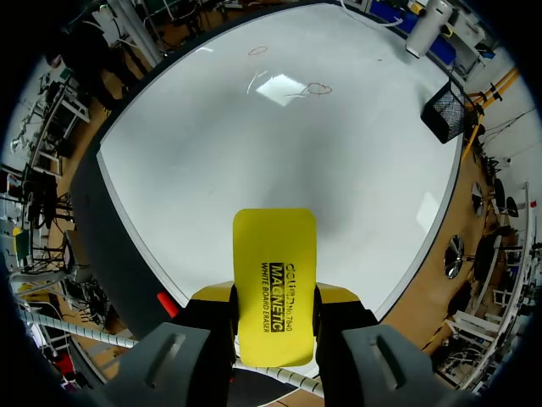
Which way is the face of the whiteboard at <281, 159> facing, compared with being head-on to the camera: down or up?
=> Up.
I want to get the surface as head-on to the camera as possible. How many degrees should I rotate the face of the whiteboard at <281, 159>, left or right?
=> 0 deg.
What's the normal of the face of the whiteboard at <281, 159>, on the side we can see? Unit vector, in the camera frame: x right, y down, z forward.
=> x=-0.06, y=-0.16, z=-0.99
